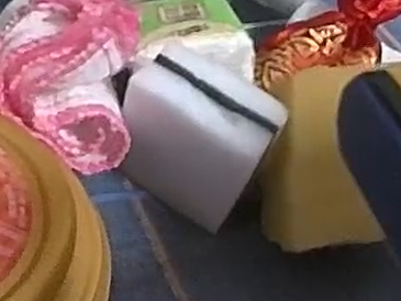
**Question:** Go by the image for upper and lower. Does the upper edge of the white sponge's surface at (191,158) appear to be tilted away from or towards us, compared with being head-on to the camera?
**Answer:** towards

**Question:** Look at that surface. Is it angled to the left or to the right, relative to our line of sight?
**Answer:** left

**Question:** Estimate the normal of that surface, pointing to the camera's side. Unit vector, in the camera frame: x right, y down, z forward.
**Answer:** x=-0.45, y=0.60, z=-0.66

